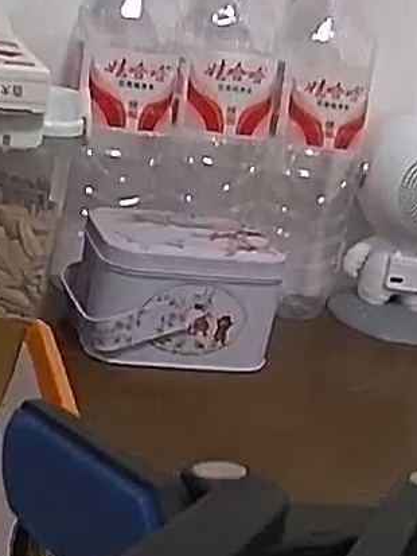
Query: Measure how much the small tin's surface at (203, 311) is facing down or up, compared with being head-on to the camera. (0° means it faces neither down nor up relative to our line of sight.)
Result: 19 degrees down
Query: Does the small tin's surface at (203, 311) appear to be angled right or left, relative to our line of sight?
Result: Right
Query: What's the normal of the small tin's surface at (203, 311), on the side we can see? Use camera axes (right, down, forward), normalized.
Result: [0.34, 0.28, -0.90]
